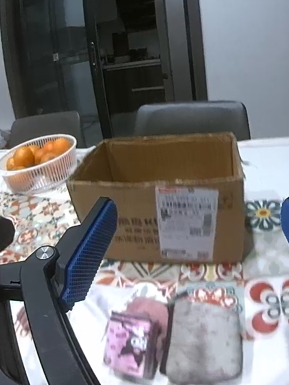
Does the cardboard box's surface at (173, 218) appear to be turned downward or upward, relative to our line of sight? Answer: downward
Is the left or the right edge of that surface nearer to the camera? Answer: the right edge
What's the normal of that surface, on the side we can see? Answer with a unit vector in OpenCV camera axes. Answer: [-0.24, 0.57, -0.79]
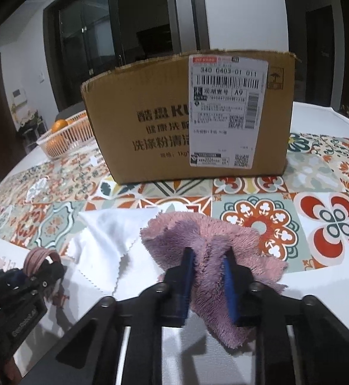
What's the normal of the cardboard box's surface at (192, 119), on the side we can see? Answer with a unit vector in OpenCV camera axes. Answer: [-0.16, 0.66, -0.73]
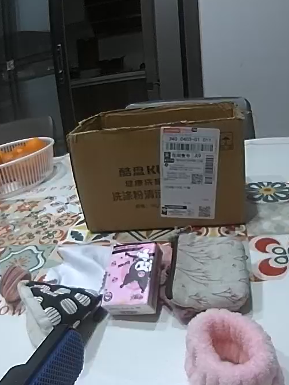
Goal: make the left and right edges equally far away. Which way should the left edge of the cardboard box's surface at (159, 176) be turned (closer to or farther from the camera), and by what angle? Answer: turn it 8 degrees closer to the camera
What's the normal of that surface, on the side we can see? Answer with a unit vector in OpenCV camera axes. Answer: [-0.17, 0.40, -0.90]
